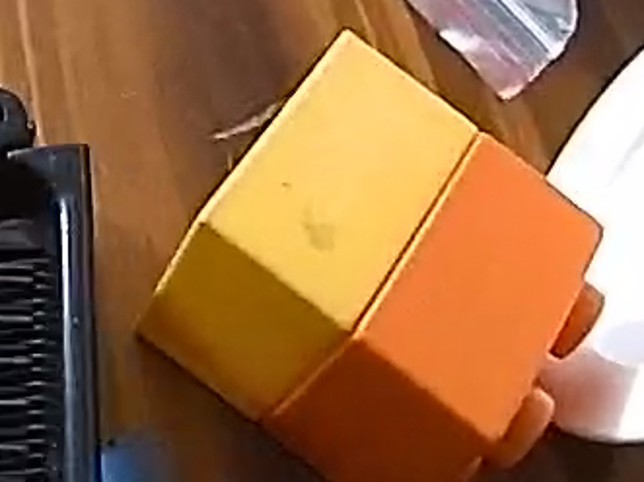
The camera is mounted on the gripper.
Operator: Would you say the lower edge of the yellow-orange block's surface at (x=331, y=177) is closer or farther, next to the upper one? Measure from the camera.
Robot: closer
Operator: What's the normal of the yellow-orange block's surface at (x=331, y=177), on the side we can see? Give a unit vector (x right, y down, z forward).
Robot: x=0.32, y=-0.42, z=-0.85
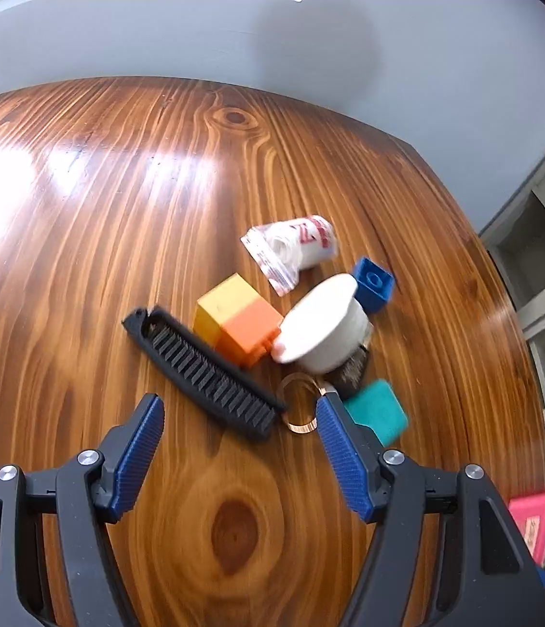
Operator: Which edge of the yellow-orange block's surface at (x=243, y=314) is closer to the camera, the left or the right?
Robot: left
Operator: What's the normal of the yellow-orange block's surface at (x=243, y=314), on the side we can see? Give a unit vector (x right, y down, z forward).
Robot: x=0.32, y=-0.46, z=-0.83
